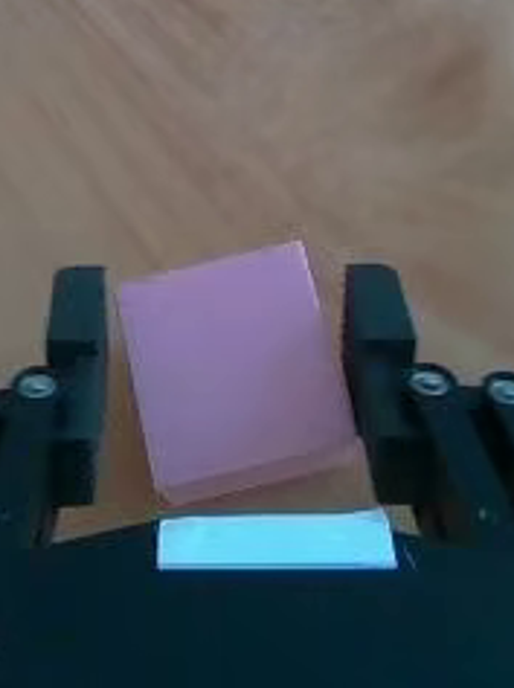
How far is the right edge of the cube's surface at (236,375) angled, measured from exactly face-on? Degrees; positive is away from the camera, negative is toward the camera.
-4

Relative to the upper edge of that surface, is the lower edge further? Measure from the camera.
No

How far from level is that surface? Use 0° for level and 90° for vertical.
2 degrees

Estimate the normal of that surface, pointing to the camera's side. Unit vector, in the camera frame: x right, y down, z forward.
(-0.05, -0.17, -0.98)

